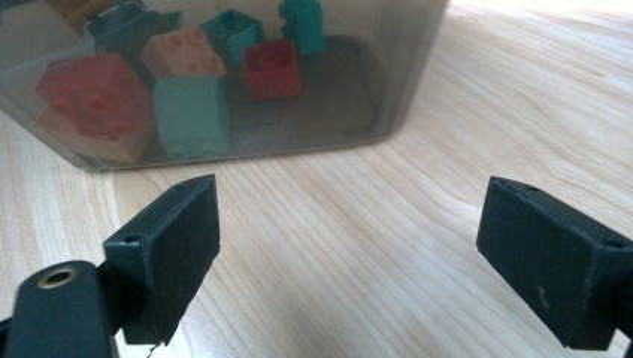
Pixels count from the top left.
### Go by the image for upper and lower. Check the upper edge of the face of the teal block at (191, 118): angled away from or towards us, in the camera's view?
Towards us

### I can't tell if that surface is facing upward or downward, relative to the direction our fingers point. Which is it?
Downward

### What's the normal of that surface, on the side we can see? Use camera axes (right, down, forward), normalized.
(0.09, 0.81, -0.58)

